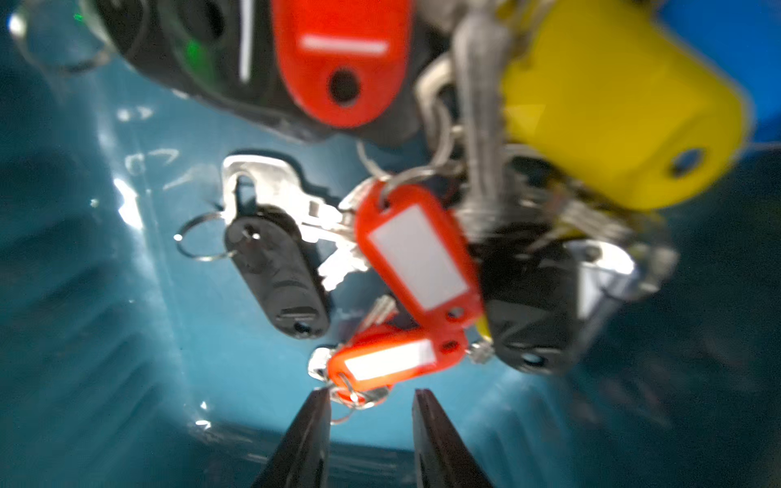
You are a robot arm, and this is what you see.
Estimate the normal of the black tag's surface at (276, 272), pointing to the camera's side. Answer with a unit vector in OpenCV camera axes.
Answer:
x=-0.04, y=0.52, z=-0.85
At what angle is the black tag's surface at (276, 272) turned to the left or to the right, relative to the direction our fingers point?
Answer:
left by 4°
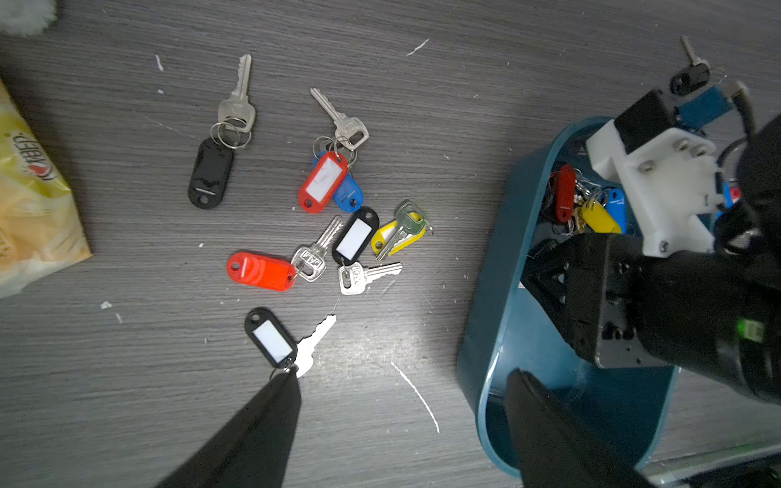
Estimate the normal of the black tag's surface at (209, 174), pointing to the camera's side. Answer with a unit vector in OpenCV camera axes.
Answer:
x=0.17, y=0.07, z=-0.98
